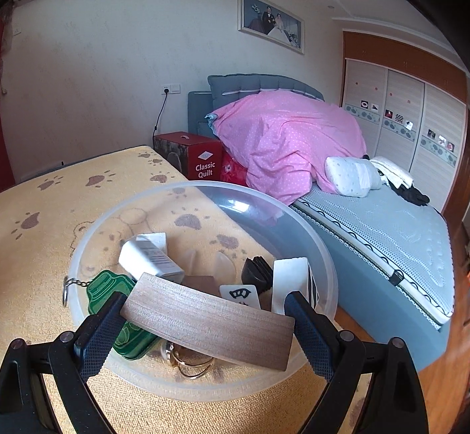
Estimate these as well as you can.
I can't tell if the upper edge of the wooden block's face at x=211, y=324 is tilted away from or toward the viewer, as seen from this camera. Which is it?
Away.
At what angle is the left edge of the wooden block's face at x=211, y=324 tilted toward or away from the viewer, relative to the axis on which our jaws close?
0°.
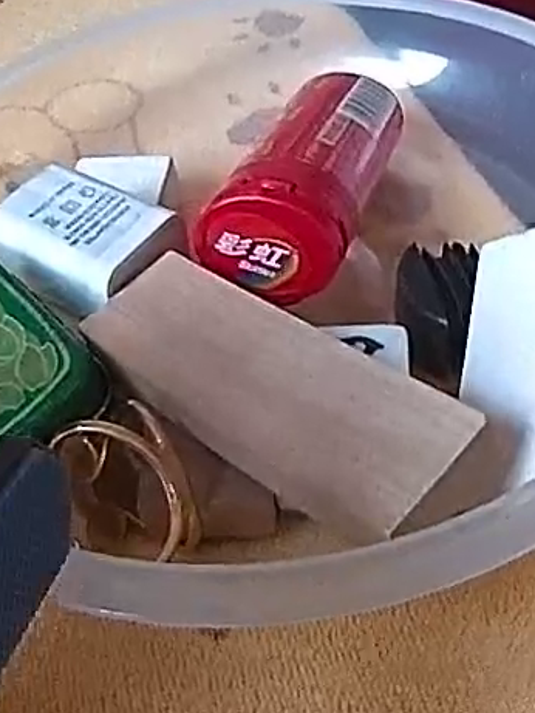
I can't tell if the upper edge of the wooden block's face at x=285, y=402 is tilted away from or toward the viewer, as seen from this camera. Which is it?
Away.
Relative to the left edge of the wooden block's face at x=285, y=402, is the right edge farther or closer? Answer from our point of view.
Closer.
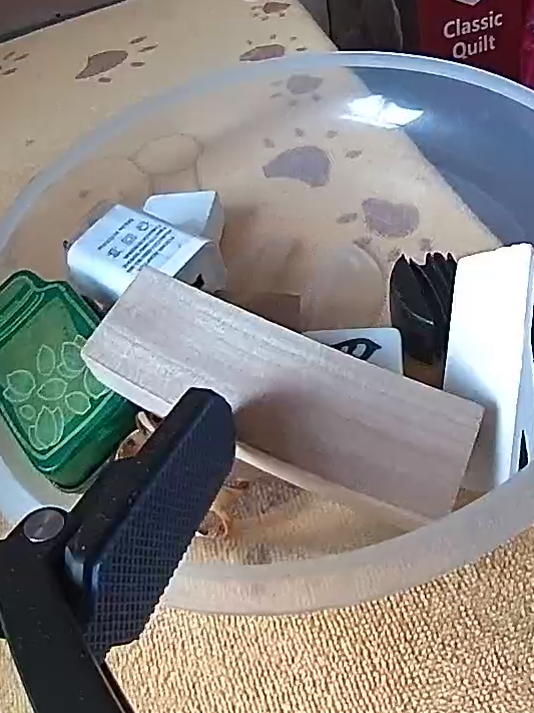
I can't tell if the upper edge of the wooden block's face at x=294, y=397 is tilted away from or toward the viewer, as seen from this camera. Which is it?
Away.
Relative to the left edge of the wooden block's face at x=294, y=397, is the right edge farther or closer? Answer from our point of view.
Closer.
